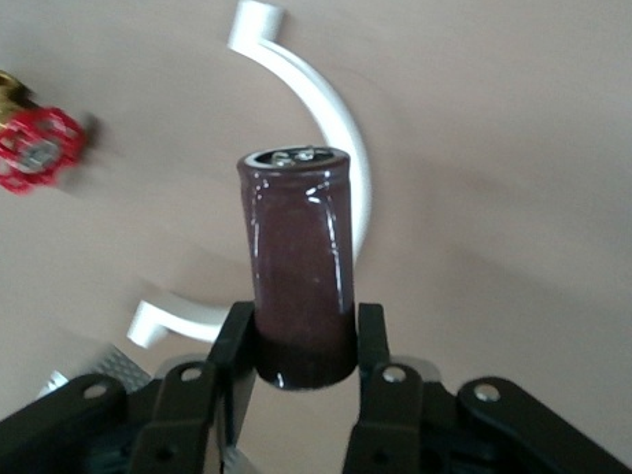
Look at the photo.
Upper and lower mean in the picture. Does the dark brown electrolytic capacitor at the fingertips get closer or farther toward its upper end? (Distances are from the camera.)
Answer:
Closer
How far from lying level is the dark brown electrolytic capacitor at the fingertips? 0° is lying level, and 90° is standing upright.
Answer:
5 degrees
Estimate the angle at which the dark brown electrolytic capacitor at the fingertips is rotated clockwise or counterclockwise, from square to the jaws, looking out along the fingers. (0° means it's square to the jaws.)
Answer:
1 degree counterclockwise
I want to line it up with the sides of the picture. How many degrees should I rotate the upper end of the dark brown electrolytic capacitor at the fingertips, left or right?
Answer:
Turn it 2 degrees right
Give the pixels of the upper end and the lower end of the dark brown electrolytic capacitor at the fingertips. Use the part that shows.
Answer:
(296, 147) and (305, 389)
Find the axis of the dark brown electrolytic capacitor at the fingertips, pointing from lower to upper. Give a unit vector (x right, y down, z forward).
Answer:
[-0.04, -0.97, -0.25]
